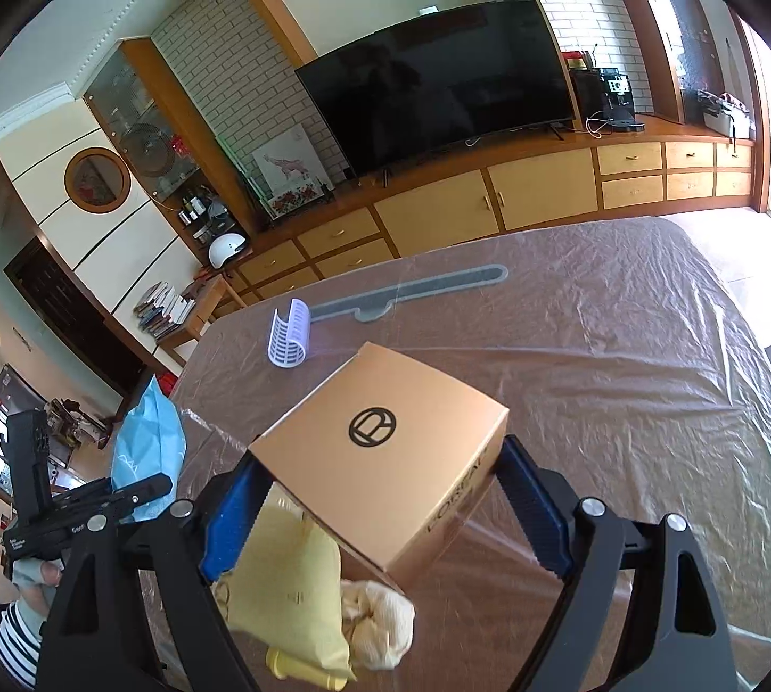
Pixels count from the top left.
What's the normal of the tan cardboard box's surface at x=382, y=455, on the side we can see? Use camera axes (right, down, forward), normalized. x=-0.14, y=-0.69, z=-0.71
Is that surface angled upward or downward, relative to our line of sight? Up.
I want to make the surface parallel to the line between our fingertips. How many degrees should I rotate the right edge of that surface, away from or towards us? Turn it away from us by 8 degrees.
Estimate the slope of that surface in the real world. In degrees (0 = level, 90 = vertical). 16 degrees.
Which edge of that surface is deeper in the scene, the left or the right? Left.
